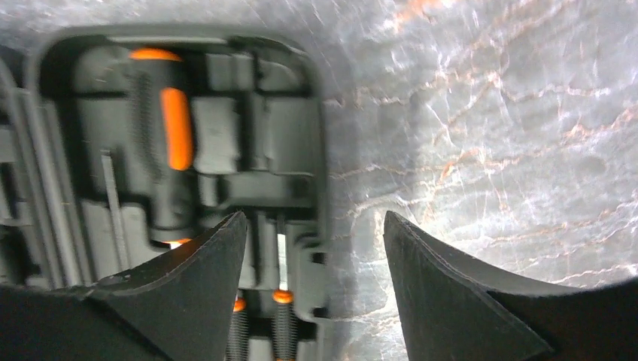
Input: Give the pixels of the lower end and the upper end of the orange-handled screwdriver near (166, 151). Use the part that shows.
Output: (176, 246) and (155, 48)
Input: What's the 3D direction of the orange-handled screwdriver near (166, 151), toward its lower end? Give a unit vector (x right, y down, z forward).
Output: x=-0.02, y=0.96, z=0.27
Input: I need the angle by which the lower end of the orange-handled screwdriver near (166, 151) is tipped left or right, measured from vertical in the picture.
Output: Right by 6°.
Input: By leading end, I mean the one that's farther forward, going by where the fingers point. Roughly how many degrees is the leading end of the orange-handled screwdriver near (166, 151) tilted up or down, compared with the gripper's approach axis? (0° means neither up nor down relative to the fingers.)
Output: Up by 55°.
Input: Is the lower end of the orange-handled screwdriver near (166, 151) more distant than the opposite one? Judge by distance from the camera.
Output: Yes.
